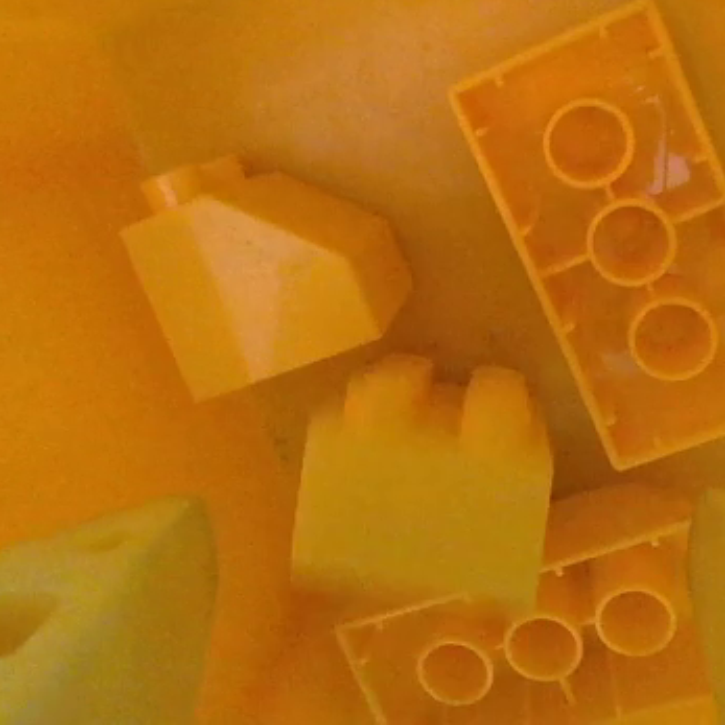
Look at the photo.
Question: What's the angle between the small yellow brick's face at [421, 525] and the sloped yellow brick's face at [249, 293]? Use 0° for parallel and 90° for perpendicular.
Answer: 9°

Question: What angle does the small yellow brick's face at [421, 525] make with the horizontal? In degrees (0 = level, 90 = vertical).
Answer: 6°

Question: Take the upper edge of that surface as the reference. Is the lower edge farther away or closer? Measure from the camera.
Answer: farther away

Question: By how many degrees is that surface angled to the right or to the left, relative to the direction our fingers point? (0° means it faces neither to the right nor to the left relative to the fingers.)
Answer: 2° left

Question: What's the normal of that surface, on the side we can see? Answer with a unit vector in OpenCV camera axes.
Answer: [-0.13, 0.25, -0.96]

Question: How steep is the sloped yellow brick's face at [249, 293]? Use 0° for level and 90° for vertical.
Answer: 3°

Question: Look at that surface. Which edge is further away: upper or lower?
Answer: lower

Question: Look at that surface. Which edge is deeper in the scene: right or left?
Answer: left

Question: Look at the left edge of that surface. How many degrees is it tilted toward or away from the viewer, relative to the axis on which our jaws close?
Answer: 7° away

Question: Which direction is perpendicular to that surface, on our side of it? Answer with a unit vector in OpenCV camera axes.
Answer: [-0.21, 0.38, -0.90]

